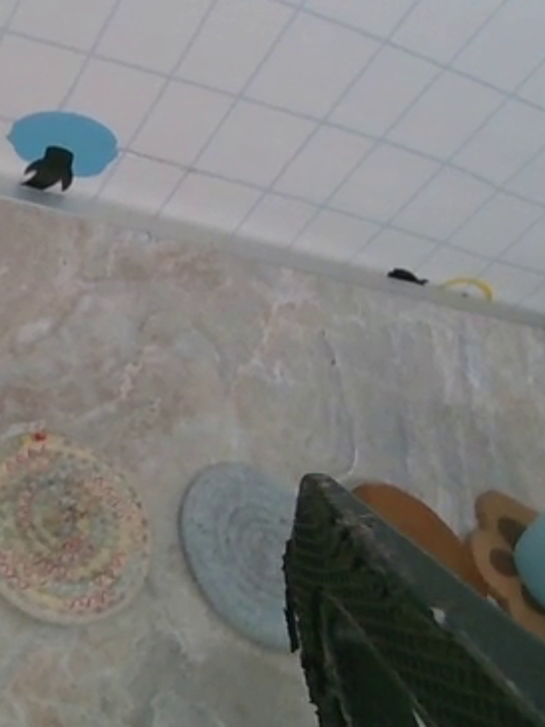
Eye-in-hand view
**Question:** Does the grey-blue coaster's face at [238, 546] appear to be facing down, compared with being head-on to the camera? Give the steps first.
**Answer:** Normal (right, down, forward): [0.54, -0.59, -0.60]
Result: no

